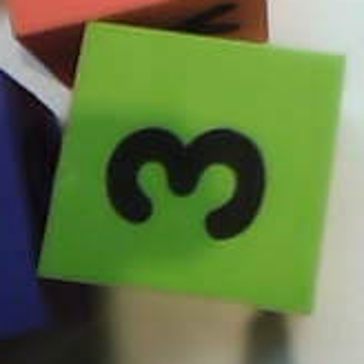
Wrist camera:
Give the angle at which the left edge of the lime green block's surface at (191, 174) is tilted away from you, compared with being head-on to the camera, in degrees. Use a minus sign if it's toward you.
5

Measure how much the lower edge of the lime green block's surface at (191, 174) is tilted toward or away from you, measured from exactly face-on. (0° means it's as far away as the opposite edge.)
8° toward

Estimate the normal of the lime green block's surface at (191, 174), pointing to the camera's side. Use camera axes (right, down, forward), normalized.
x=-0.10, y=-0.12, z=-0.99

